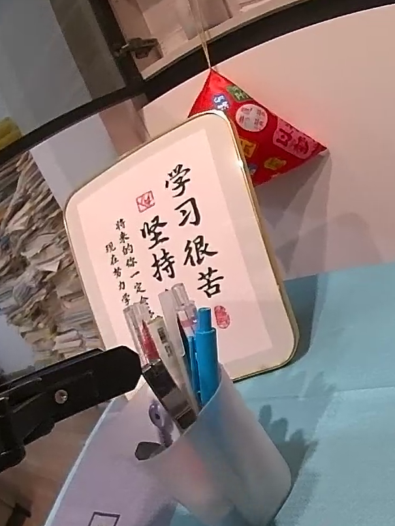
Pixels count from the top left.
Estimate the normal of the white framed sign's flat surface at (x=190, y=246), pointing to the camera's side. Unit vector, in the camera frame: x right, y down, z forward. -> [-0.43, 0.04, -0.90]
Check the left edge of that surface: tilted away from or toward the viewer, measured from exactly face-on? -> away from the viewer
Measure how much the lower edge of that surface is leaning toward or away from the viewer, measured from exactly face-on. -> 0 degrees
